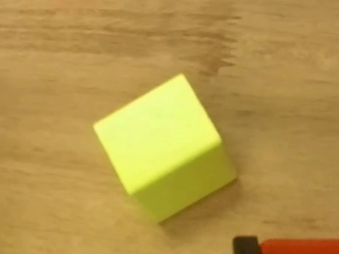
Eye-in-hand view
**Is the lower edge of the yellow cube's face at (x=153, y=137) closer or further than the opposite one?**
Closer

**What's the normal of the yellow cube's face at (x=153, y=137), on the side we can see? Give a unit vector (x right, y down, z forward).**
(-0.23, -0.36, -0.91)

